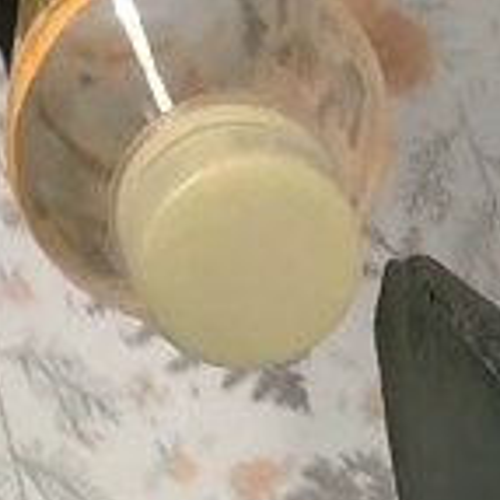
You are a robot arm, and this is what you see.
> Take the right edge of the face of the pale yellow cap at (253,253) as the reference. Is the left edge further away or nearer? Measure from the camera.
nearer
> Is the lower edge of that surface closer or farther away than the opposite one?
farther away
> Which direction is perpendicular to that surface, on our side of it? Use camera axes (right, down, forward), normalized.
(0.18, 0.36, -0.92)
